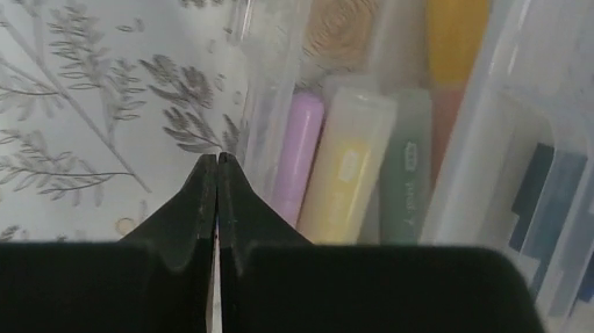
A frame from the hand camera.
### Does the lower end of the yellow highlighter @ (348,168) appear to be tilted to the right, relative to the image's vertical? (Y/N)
N

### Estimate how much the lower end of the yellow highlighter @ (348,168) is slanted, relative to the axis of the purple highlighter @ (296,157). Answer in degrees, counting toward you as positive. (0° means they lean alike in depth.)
-4

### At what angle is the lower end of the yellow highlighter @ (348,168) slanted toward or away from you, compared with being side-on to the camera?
14 degrees away from me

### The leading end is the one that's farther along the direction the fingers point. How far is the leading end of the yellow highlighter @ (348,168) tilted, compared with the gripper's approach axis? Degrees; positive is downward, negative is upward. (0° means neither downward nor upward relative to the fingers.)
-50

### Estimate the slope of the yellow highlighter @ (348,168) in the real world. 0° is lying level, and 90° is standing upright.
1 degree

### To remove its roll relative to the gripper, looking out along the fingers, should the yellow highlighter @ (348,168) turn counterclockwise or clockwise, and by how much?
turn it 16 degrees counterclockwise

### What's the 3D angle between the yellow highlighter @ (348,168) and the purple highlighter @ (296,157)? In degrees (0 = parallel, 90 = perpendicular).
5 degrees

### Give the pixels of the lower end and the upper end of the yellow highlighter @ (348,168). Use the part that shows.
(326,246) and (368,91)

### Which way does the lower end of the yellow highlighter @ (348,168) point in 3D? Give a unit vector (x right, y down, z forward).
[-0.24, 0.94, 0.25]

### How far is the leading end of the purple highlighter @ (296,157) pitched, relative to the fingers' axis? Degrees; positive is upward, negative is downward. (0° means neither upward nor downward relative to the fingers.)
45

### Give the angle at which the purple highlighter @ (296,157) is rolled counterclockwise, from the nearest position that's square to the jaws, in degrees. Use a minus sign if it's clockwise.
-17

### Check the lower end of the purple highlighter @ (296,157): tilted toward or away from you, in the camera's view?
away from me

